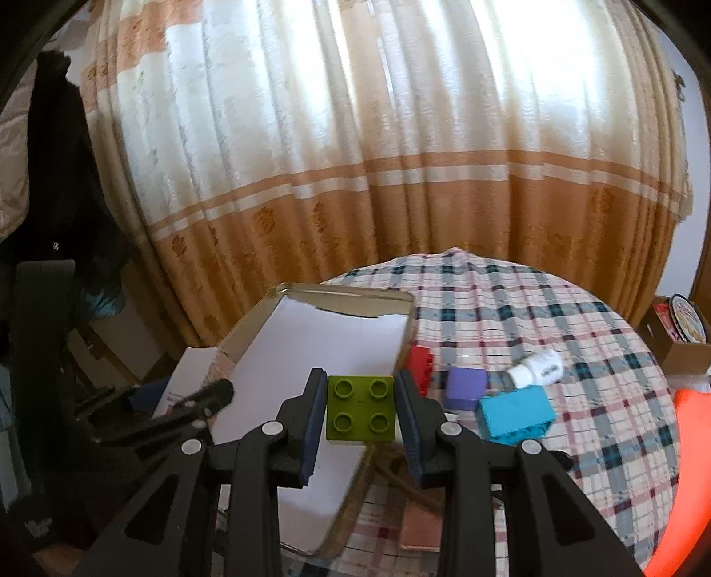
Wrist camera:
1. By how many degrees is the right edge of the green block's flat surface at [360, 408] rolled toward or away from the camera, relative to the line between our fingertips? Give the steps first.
Normal (right, down, forward): (-0.07, -0.52, -0.85)
Line between the fingertips: (1.00, 0.00, -0.01)
Result: Toward the camera by 3 deg.
